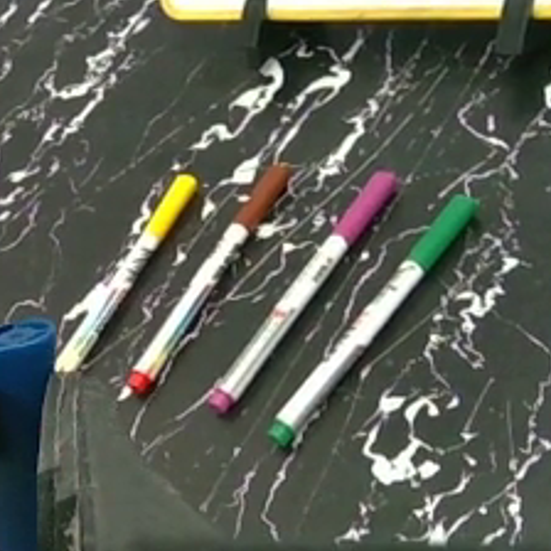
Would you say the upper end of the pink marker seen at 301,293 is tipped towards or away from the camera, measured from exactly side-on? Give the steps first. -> Ends: upper 390,173; lower 214,410
Axis, lower to upper (right, down, forward): (0.55, -0.74, 0.40)
Result: away
